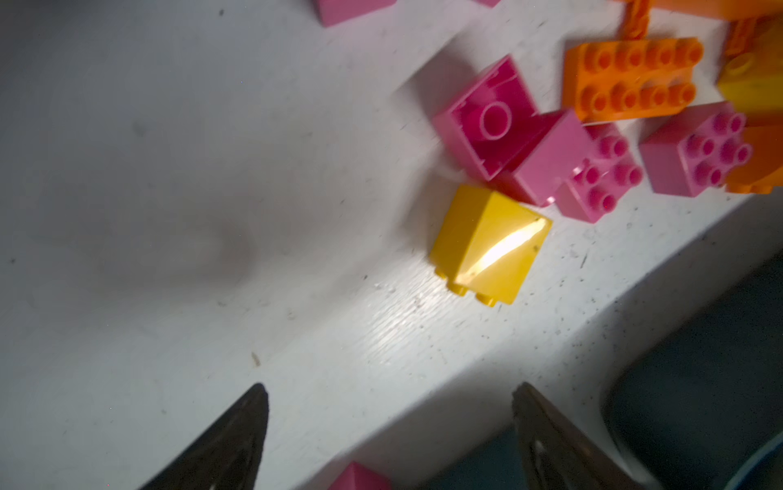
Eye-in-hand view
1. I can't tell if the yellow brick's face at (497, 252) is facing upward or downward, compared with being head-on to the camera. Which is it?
Downward.
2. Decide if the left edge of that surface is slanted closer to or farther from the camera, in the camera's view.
Closer to the camera.
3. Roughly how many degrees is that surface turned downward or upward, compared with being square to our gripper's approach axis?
Upward by 12 degrees.
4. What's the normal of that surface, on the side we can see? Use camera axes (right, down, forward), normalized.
[0.18, 0.27, -0.95]
